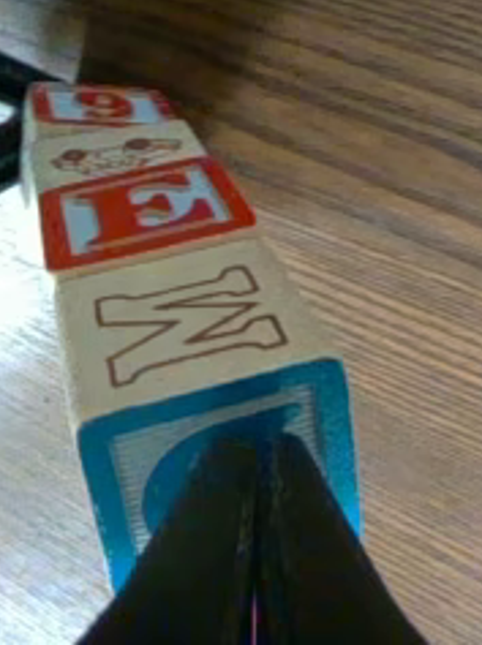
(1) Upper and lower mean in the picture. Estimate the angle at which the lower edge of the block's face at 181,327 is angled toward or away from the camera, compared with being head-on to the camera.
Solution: toward the camera by 58°
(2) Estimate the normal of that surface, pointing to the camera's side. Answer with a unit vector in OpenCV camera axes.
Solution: [-0.02, -0.85, -0.53]
